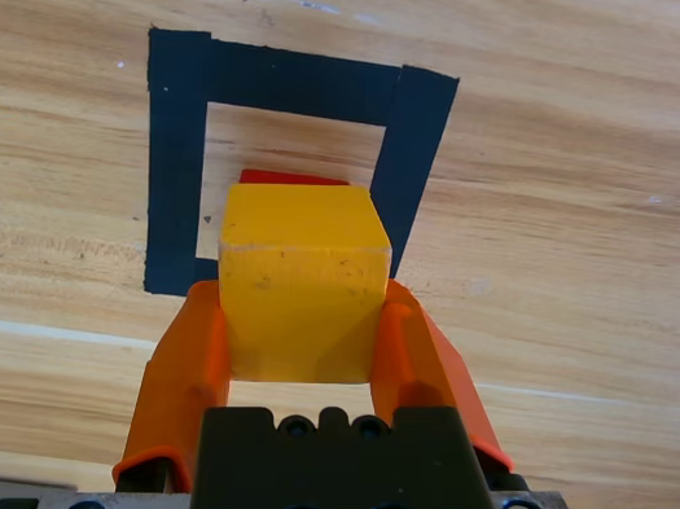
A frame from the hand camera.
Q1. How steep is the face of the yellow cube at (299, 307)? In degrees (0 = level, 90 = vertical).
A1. 3 degrees

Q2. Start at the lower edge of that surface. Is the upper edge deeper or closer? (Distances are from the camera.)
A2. closer

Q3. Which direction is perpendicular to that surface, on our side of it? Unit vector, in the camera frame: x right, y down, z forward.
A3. [0.11, 0.45, -0.89]

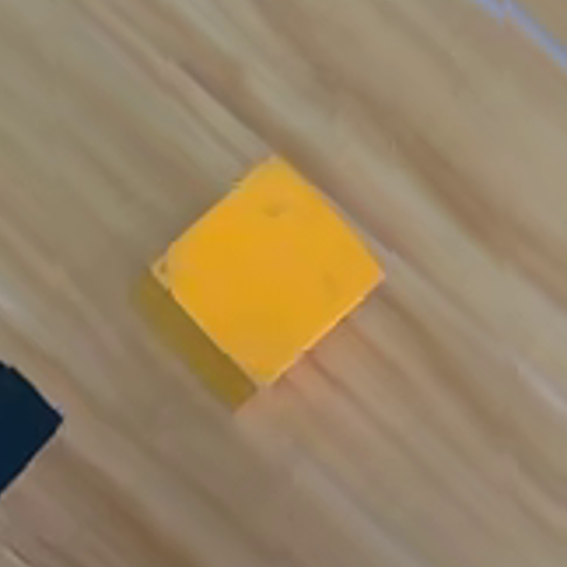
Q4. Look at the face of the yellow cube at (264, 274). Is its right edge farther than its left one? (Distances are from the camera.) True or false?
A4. true

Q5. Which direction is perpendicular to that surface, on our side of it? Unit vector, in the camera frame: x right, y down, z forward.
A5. [0.21, -0.24, -0.95]

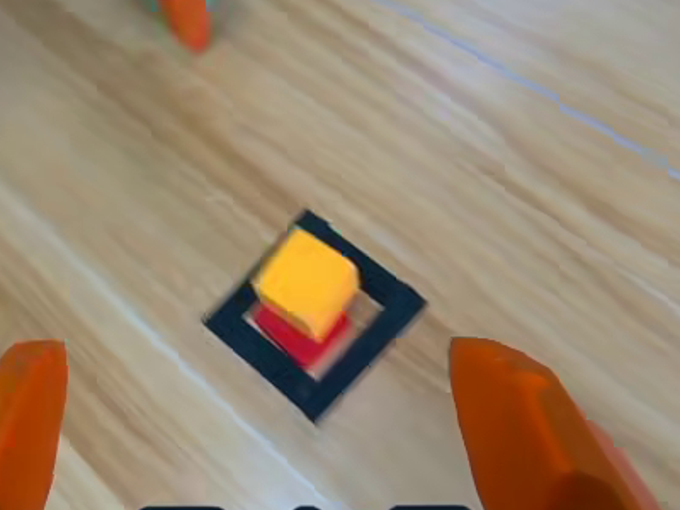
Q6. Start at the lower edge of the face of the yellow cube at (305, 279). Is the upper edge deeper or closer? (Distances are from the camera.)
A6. deeper

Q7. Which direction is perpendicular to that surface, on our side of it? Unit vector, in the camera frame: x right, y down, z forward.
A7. [-0.11, -0.38, -0.92]

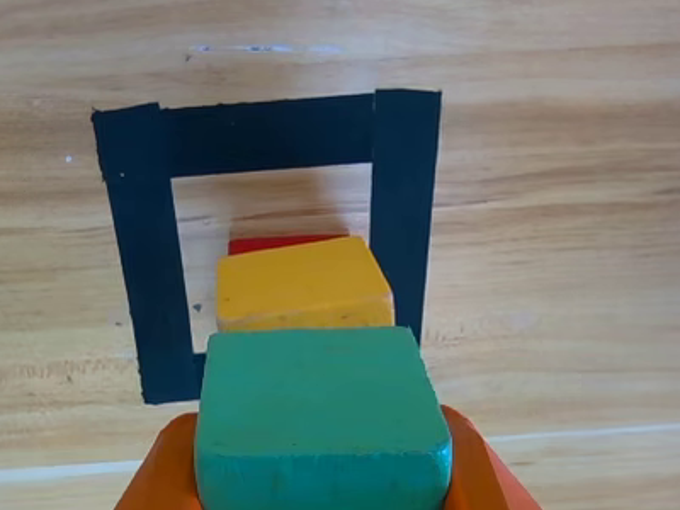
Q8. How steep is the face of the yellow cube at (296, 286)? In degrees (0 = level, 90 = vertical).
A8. 89 degrees

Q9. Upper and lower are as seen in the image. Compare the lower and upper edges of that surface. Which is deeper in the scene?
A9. upper

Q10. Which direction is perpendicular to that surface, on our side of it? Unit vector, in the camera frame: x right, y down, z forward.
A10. [-0.10, -0.91, -0.40]

